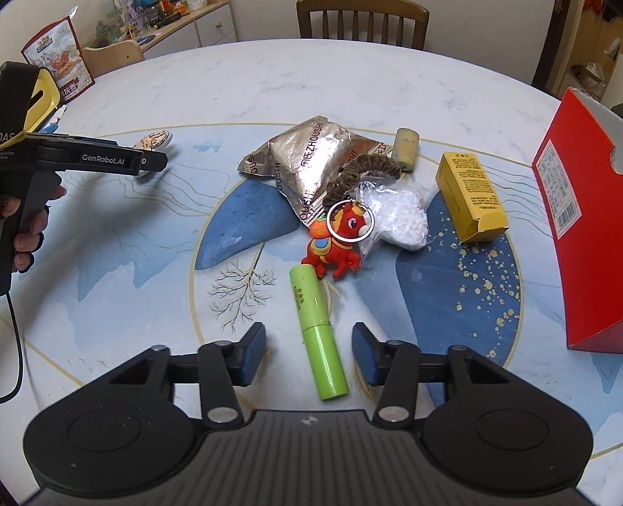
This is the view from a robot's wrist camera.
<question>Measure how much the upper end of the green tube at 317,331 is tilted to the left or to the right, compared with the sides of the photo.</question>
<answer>Left by 14°</answer>
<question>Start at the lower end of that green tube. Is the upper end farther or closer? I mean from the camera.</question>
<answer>Farther</answer>
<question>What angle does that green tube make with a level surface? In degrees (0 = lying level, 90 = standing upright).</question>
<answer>3°</answer>
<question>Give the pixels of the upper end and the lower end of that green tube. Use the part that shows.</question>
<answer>300,264 and 334,398</answer>
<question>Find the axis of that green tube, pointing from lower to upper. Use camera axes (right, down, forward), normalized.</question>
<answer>(-0.23, -0.86, 0.46)</answer>
